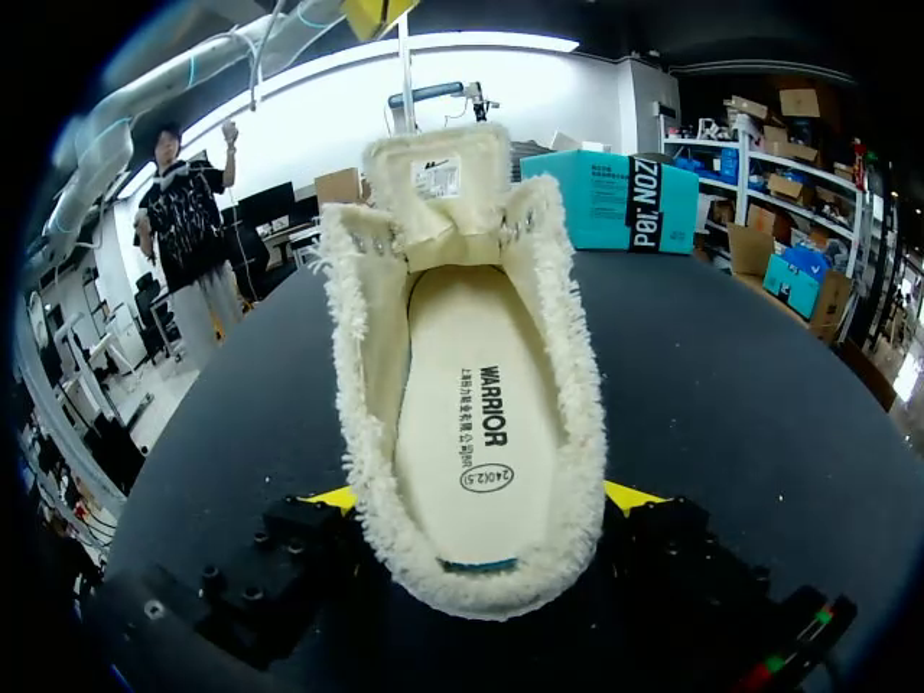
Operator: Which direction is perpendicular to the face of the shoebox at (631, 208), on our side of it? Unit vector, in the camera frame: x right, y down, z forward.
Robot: (0.04, 0.55, -0.84)
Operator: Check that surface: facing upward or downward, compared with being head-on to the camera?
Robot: down
